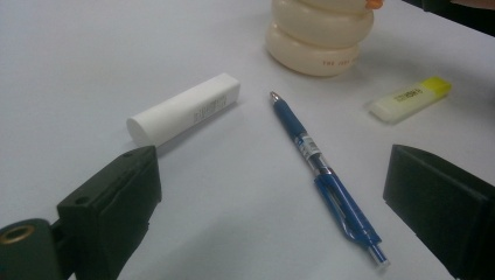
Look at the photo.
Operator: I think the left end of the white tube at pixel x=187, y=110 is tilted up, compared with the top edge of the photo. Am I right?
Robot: no
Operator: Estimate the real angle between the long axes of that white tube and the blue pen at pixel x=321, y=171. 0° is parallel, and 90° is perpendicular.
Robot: 57°
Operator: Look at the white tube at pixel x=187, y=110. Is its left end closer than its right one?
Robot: yes
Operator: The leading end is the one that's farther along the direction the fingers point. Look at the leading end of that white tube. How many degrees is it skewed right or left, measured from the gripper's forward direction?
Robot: 38° right
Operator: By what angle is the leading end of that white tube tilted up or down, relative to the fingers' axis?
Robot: 20° up
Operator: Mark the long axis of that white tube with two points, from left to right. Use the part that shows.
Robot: x=133, y=140 and x=239, y=81
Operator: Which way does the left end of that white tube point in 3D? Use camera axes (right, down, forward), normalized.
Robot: x=-0.60, y=0.49, z=-0.64
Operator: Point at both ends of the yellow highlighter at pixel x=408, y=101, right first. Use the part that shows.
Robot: x=449, y=82 and x=372, y=118
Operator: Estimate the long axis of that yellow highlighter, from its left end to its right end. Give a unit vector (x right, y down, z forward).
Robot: x=0.83, y=-0.32, z=0.45
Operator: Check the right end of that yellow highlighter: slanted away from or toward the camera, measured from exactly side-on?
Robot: away
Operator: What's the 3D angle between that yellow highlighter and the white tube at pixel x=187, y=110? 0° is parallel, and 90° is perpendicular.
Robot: 20°
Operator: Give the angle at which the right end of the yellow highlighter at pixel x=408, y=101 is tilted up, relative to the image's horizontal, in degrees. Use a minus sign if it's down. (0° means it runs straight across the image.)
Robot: 25
